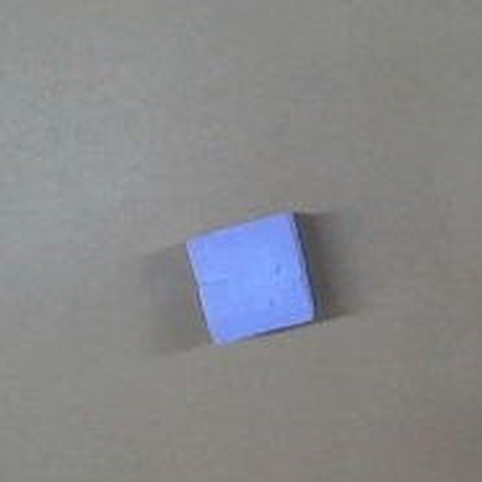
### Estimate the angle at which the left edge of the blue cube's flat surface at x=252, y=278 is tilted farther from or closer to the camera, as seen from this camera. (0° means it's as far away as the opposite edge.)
4° farther.

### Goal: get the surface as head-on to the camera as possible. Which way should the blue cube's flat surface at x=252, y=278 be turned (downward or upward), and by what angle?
Turn it 4° up.

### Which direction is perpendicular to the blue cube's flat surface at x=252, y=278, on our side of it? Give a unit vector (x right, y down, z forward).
x=-0.09, y=0.04, z=-1.00

